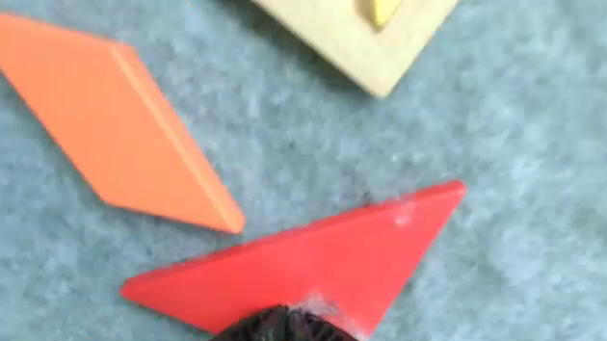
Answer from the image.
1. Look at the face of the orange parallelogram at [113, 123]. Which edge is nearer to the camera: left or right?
Right
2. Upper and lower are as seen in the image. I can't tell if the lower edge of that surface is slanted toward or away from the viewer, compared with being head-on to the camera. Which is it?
Away
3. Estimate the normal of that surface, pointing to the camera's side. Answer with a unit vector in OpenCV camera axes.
x=-0.08, y=0.26, z=-0.96
